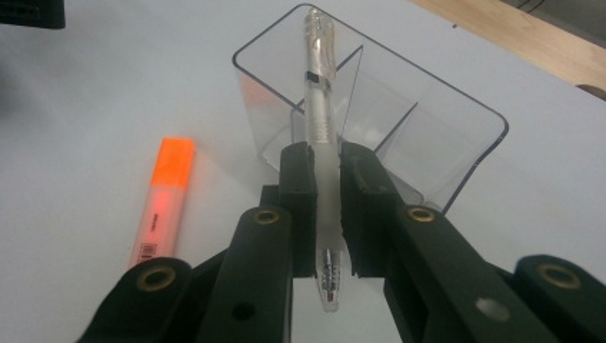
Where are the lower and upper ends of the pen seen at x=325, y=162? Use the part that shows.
x=334, y=310 and x=316, y=10

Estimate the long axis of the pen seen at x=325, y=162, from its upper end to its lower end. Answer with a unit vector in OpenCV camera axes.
x=0.02, y=0.91, z=-0.42

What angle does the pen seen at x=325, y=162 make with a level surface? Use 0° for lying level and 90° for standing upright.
0°

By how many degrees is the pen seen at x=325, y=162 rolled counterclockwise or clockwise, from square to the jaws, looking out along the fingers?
counterclockwise by 2°

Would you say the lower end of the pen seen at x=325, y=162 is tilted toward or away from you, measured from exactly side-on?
toward me

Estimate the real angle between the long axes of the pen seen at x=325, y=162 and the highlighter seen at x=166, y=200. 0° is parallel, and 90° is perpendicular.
3°

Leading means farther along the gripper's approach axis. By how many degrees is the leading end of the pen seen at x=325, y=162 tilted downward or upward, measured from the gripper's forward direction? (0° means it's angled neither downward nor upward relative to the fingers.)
upward by 47°

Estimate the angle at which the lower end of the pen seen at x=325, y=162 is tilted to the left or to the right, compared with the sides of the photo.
to the right by 3°

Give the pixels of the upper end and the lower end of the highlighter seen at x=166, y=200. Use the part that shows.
x=179, y=136 and x=152, y=268

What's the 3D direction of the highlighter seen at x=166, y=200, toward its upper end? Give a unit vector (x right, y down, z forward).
x=0.02, y=-0.91, z=0.40

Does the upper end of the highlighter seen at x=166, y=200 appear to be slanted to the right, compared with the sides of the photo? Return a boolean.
true

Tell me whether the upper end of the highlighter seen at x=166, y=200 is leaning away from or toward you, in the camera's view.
away from me

